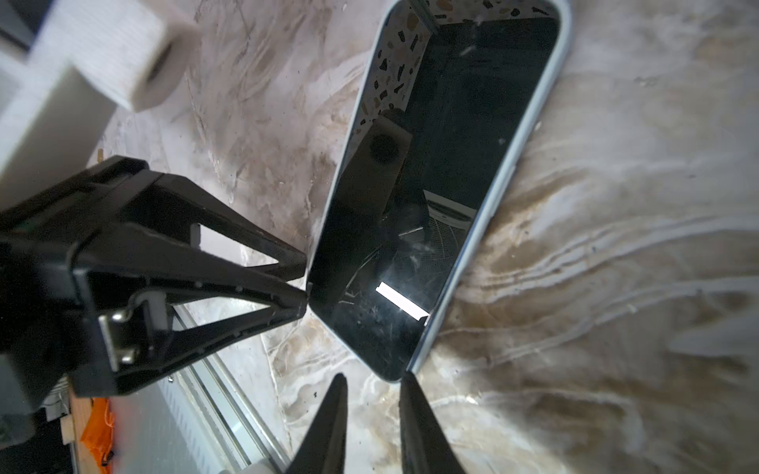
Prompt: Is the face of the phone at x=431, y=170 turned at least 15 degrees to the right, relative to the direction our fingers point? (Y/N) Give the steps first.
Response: Normal (right, down, forward): x=-0.52, y=0.02, z=-0.85
Fingers: x=-0.03, y=-0.46, z=0.89
Result: N

